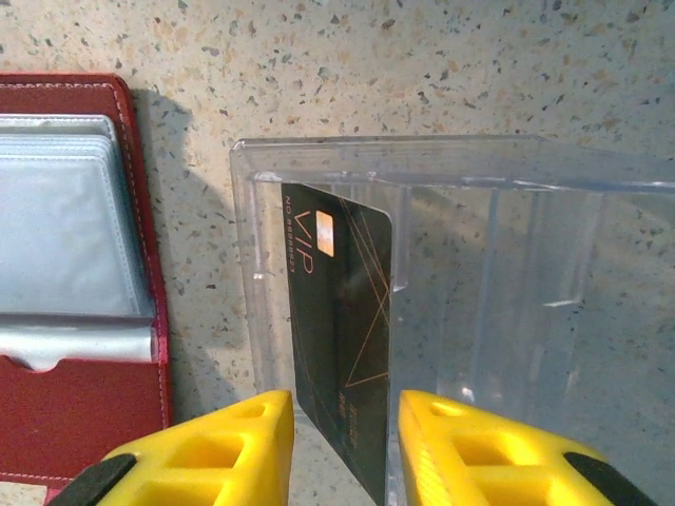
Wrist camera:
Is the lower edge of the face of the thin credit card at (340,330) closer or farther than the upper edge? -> Farther.
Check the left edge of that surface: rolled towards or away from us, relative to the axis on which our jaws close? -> Away.
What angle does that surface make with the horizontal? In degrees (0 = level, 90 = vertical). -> 51 degrees.
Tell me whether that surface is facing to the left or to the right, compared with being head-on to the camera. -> Left.
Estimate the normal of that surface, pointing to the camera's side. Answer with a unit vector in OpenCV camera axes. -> (-0.82, 0.21, -0.53)
